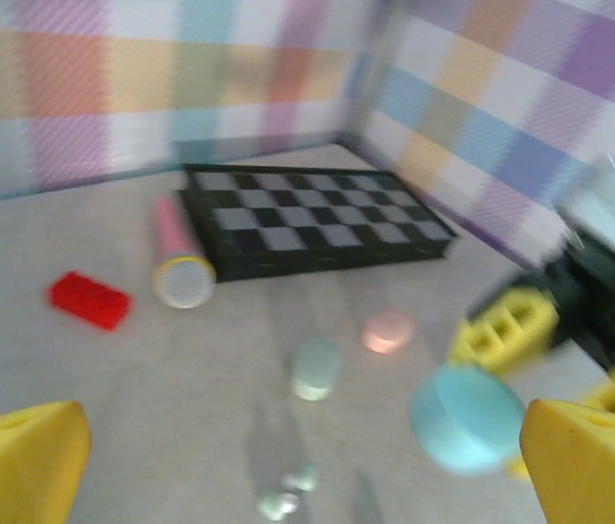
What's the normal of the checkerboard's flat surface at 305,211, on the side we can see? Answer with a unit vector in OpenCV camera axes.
[0.29, -0.75, -0.60]
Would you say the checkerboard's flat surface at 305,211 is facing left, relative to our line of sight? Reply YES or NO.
NO
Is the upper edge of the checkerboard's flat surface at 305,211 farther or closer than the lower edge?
Farther.
